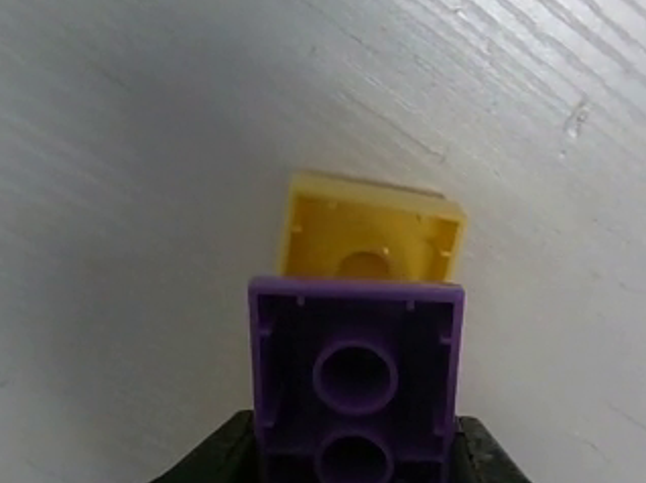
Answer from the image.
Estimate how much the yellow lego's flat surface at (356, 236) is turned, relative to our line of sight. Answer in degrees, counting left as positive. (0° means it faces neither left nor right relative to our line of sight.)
2
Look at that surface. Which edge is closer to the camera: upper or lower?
The upper edge.
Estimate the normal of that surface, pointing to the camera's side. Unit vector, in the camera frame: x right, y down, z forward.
[-0.07, 0.46, -0.89]
